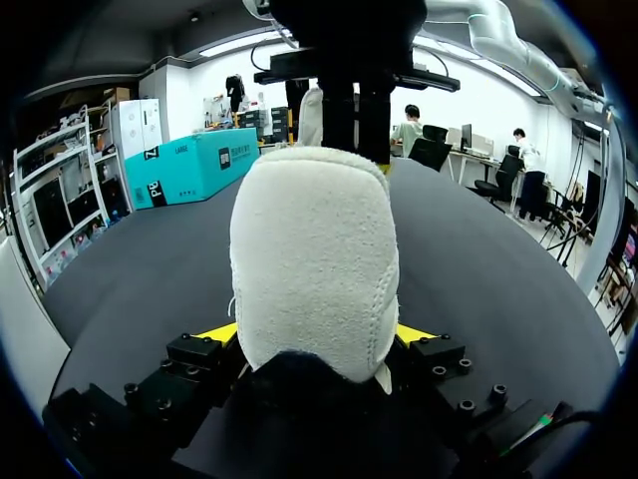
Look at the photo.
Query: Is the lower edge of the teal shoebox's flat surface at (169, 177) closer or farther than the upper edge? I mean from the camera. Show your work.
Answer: Normal (right, down, forward): [-0.04, 0.52, -0.86]
Result: Farther
